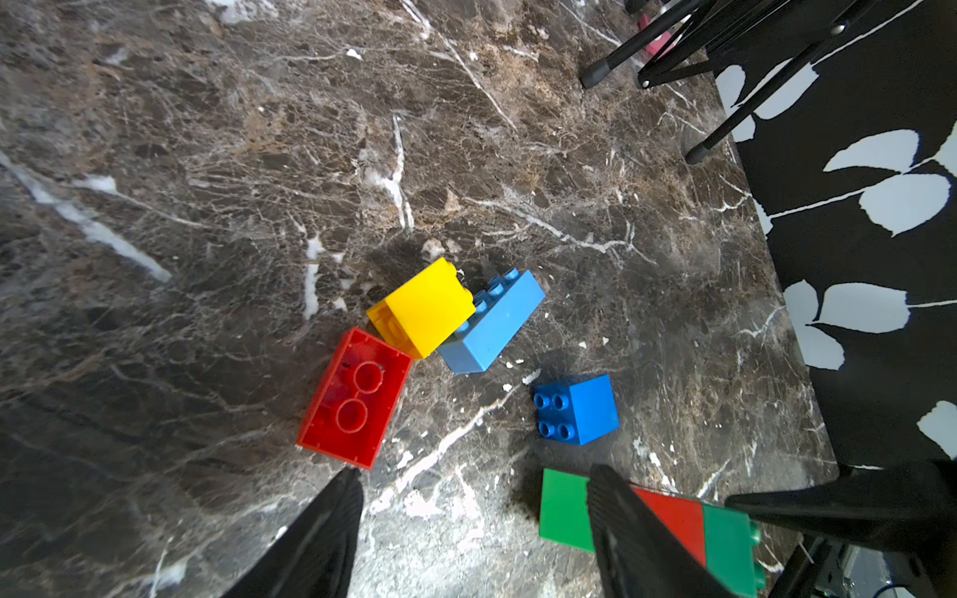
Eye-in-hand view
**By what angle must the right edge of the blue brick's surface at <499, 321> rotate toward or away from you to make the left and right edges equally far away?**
Turn it toward me by 37 degrees

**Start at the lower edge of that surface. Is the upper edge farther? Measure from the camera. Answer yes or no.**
Yes

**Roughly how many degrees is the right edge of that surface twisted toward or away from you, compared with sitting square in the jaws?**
Away from me by 32 degrees

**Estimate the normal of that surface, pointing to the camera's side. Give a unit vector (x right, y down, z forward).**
[0.55, -0.20, -0.81]

